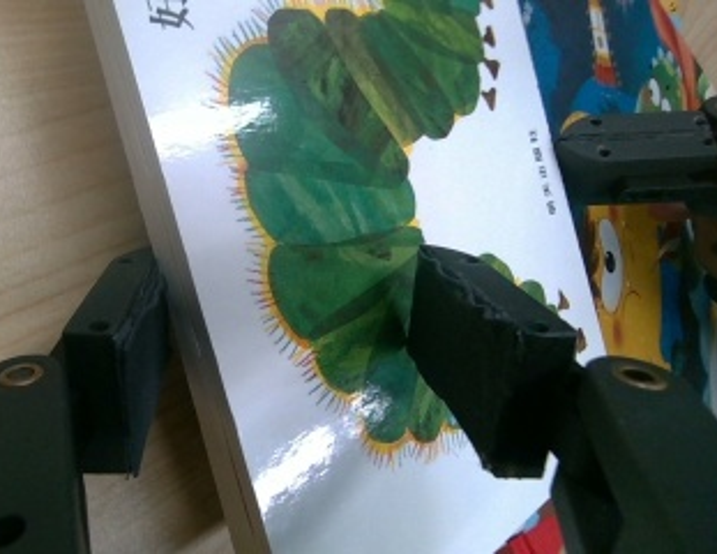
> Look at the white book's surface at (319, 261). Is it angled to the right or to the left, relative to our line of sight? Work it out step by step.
Normal (right, down, forward): [0.68, -0.11, -0.72]
Result: to the right
